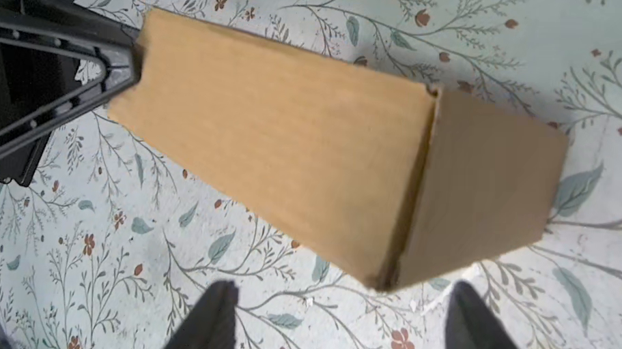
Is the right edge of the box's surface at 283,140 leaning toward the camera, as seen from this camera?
Yes.

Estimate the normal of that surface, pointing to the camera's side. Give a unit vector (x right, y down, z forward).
x=-0.63, y=-0.02, z=-0.78

